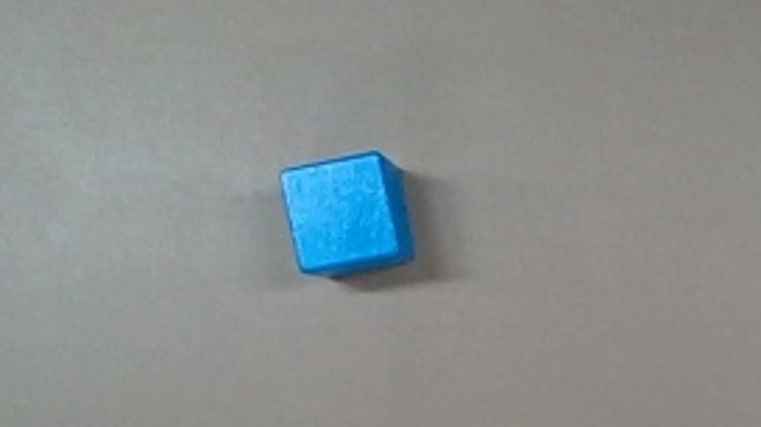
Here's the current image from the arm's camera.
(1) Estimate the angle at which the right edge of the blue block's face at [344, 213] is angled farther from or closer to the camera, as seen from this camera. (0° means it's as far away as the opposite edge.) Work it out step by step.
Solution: Normal (right, down, forward): [-0.20, -0.13, -0.97]
Result: closer to the camera by 13 deg
